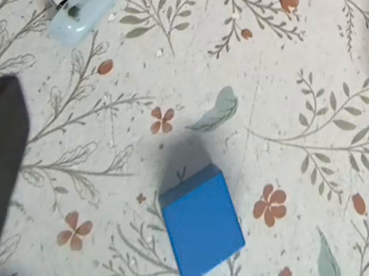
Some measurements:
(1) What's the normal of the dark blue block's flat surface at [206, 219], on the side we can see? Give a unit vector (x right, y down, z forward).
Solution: [0.08, 0.08, -0.99]
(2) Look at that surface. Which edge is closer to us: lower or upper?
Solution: upper
